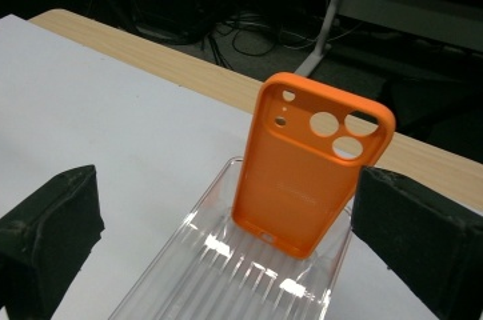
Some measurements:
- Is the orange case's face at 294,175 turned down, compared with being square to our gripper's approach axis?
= yes
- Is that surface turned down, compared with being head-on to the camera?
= yes
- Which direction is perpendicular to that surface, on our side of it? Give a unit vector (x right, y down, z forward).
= [-0.45, 0.56, -0.70]
